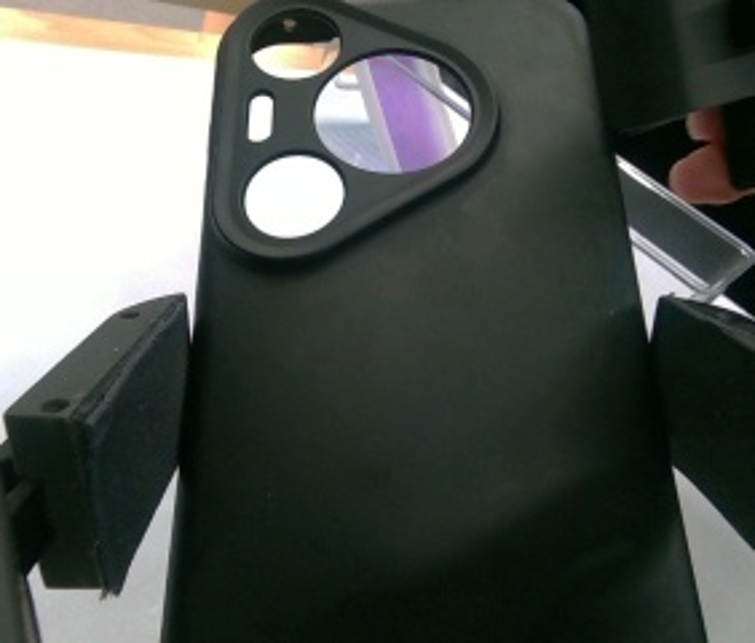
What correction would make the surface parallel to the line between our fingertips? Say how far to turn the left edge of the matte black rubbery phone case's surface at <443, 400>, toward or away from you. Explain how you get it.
Normal (right, down, forward): [-0.03, -0.28, -0.96]
Line between the fingertips: [1.00, 0.00, 0.03]
Result: Turn it toward me by 3°
